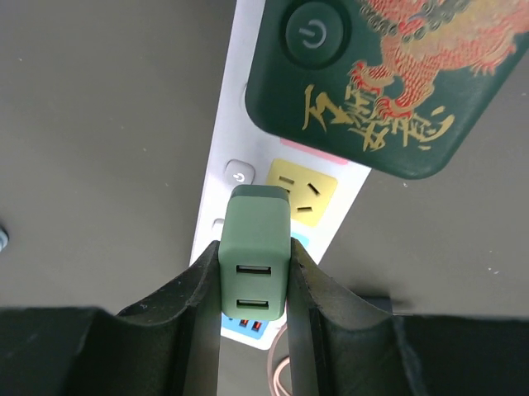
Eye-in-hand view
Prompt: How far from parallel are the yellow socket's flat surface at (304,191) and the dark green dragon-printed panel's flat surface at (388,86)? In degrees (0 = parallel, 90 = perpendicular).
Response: 1 deg

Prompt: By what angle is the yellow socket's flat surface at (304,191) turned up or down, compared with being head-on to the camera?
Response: 34 deg down

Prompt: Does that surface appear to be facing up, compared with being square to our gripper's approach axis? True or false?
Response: true

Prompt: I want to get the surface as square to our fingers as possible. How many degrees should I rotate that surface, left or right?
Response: turn it 13 deg right

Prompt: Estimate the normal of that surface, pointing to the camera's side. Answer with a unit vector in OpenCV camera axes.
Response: (-0.21, 0.57, -0.80)

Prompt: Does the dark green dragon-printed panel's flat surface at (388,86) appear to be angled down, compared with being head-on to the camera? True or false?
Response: true

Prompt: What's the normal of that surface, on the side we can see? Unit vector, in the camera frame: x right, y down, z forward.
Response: (-0.21, 0.56, -0.80)

